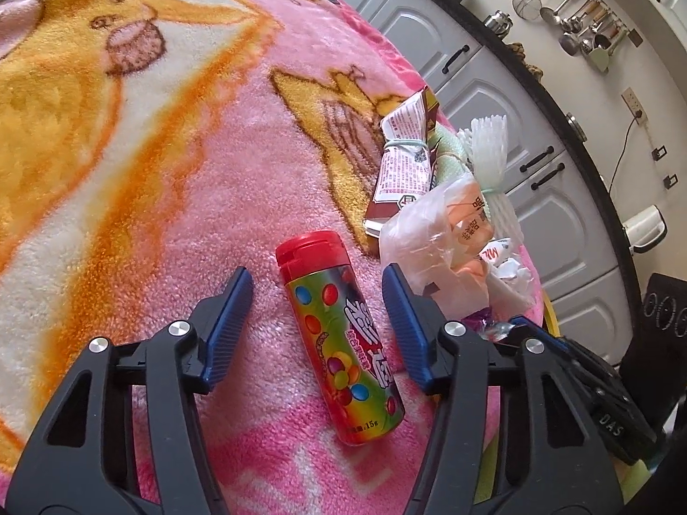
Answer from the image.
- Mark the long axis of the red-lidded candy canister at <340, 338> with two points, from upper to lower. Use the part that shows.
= <305, 233> and <375, 439>
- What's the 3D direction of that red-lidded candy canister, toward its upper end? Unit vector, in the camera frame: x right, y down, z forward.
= [-0.33, -0.93, 0.18]
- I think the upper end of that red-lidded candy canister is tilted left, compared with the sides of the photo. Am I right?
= yes
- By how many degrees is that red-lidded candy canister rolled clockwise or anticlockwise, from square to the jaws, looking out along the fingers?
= anticlockwise by 22°
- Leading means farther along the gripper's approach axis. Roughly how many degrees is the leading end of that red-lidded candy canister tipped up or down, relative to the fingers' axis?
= up by 51°
